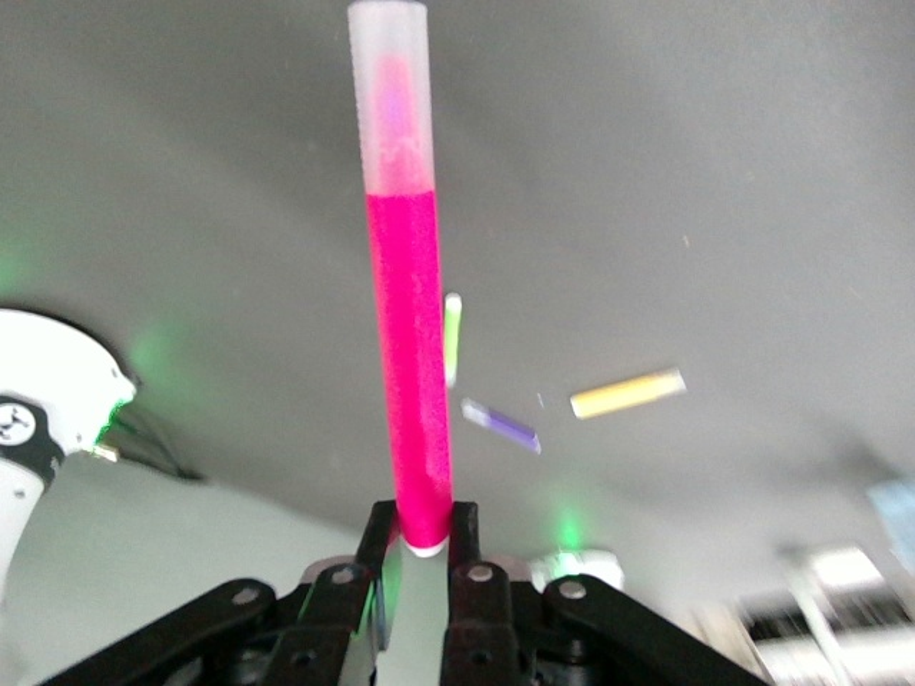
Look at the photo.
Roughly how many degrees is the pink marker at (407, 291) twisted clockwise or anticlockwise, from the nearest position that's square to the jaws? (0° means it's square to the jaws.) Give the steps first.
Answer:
Ends: lower (430, 555); upper (382, 0)
Axis, upper to lower (right, down, forward): (0.05, 0.91, 0.41)
Fingers: (0.01, -0.08, 1.00)
Result: anticlockwise by 1°
